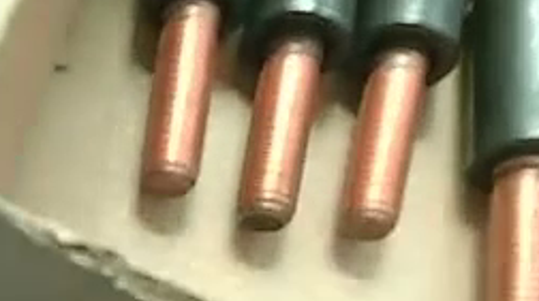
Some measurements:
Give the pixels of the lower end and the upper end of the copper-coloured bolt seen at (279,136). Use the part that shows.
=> (260,229) and (299,35)
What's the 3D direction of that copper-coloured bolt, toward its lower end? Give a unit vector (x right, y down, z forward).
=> [-0.14, 0.87, -0.47]
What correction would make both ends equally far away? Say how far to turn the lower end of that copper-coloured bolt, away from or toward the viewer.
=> turn it 29° away from the viewer
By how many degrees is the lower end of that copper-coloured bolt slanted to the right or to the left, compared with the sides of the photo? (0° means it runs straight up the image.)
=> 11° to the left
